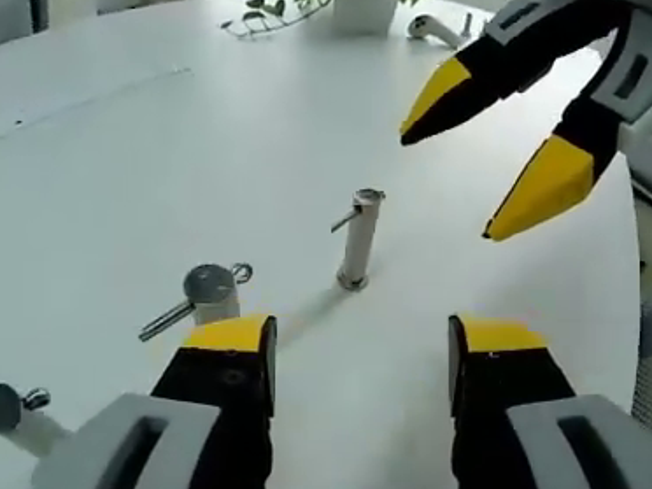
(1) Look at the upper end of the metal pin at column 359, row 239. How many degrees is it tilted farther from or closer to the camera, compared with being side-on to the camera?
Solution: closer by 44 degrees
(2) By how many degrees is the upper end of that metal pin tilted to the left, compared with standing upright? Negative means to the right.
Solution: 0
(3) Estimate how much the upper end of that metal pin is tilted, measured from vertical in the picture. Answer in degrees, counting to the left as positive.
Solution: -11
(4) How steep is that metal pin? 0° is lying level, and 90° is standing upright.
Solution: 90 degrees
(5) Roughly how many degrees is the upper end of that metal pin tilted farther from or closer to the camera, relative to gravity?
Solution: 0 degrees
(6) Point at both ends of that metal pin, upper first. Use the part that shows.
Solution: column 369, row 188 and column 349, row 289
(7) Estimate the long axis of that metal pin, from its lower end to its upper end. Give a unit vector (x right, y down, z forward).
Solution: [0.08, -0.70, -0.71]
